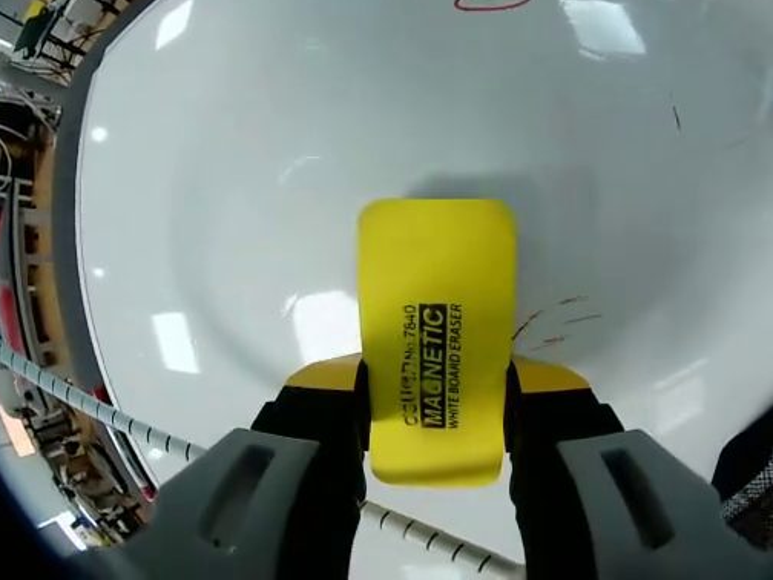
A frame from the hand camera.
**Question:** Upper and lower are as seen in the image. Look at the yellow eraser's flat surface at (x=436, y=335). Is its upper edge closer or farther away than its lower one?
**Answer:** closer

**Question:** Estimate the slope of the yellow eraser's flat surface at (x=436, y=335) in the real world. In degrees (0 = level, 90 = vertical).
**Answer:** 4 degrees

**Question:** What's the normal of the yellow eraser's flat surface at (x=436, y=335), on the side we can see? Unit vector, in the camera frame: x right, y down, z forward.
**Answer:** (-0.17, 0.16, -0.97)

